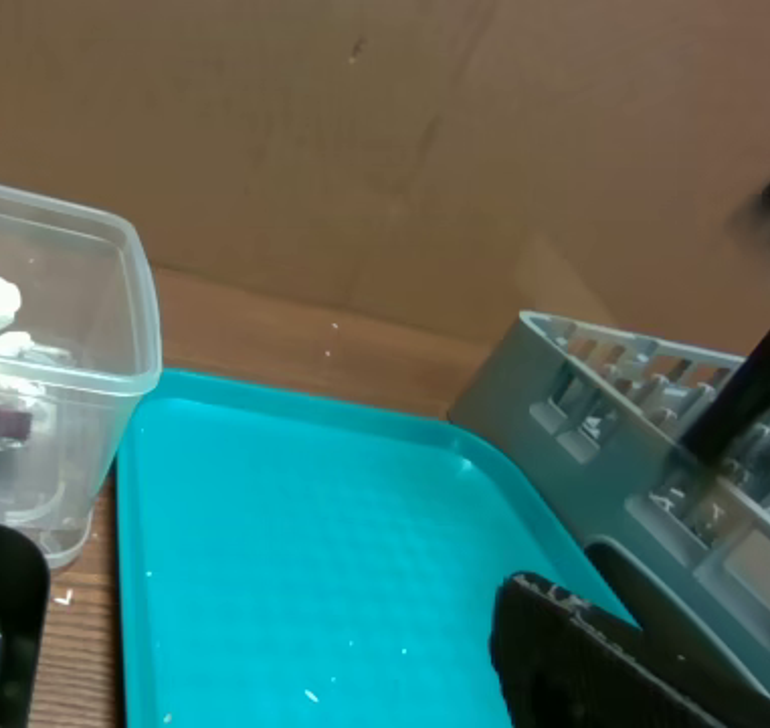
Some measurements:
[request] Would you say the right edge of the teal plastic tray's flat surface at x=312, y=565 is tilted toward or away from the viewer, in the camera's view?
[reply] Away.
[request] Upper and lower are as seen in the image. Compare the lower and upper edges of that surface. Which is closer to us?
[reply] Lower.
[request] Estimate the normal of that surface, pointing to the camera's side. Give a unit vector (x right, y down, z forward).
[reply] [0.42, -0.81, -0.39]
